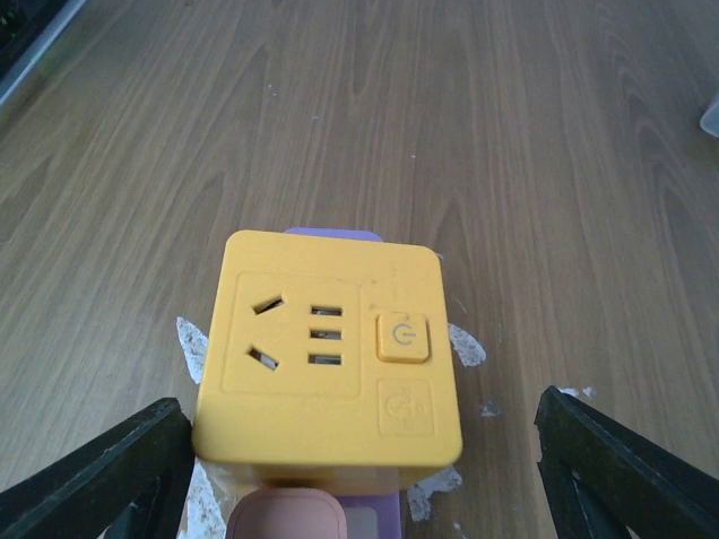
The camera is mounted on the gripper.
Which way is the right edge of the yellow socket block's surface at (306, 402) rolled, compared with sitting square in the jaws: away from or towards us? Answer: Away.
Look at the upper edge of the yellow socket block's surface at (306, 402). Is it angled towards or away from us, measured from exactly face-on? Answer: Away.
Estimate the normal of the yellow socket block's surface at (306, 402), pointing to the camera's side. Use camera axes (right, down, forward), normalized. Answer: x=0.15, y=-0.52, z=-0.84
